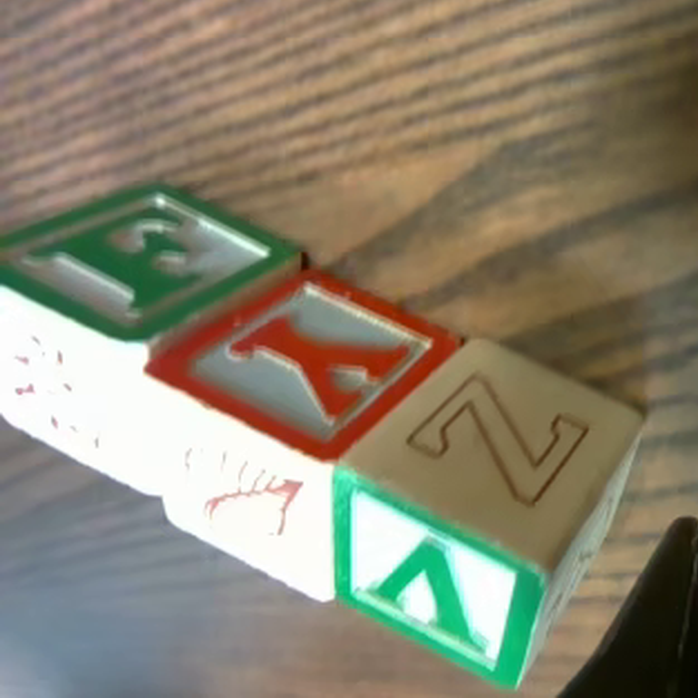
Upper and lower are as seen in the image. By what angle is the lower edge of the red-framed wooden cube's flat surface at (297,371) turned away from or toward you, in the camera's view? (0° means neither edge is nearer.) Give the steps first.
Normal (right, down, forward): [-0.01, -0.75, -0.66]
Result: Toward me by 47°
